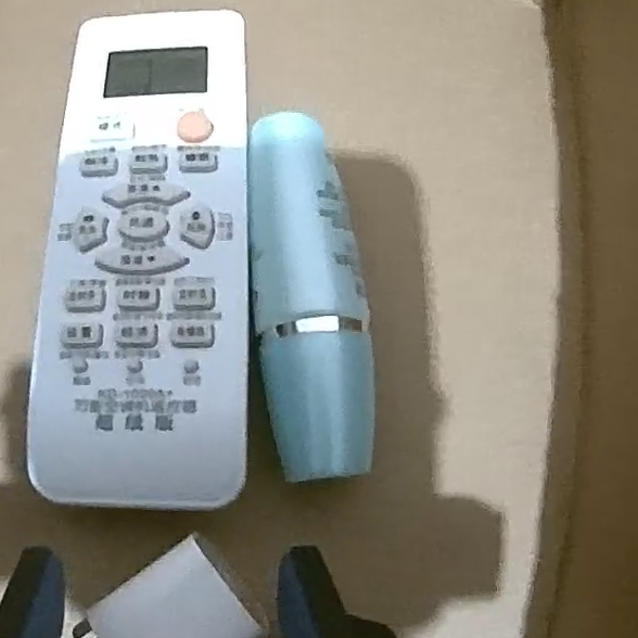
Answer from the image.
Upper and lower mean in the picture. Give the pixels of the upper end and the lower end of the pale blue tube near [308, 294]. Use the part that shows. [281, 112] and [328, 478]
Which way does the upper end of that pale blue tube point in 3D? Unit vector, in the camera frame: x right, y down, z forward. x=-0.12, y=-0.95, z=0.28
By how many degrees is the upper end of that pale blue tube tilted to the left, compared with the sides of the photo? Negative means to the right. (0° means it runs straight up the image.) 7
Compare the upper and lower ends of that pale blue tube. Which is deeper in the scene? the upper end
